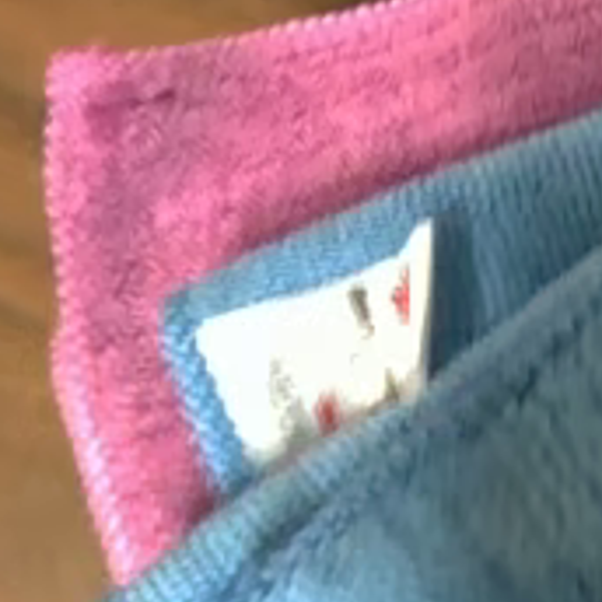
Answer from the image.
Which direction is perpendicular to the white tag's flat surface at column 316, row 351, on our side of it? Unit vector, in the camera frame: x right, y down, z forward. (-0.26, -0.32, -0.91)
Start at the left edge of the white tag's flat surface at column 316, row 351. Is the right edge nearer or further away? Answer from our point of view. nearer
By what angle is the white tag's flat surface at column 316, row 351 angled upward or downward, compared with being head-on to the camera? upward by 17 degrees
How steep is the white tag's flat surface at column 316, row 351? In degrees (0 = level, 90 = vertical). 13 degrees
